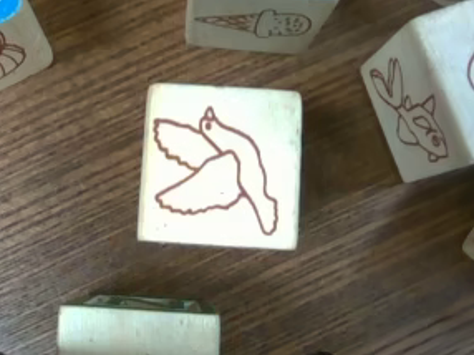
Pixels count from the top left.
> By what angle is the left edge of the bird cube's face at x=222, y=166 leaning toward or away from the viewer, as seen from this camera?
toward by 6 degrees
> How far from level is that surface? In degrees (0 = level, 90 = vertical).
0 degrees
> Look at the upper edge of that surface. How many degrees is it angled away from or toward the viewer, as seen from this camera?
away by 8 degrees
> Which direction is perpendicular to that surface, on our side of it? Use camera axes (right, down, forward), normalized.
x=0.13, y=-0.12, z=-0.99
